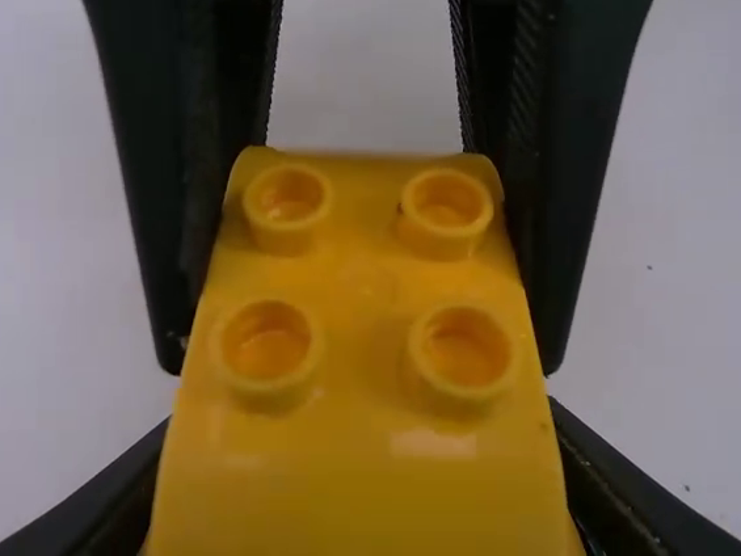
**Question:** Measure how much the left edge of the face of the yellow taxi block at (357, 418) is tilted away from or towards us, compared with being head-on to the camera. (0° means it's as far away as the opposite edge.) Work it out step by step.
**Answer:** Normal (right, down, forward): x=0.04, y=-0.46, z=-0.89
Result: towards by 1°

